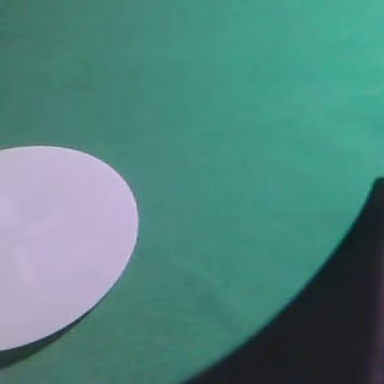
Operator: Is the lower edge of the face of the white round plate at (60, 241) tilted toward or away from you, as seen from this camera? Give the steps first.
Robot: Normal (right, down, forward): (-0.07, -0.56, -0.83)
Result: Toward me
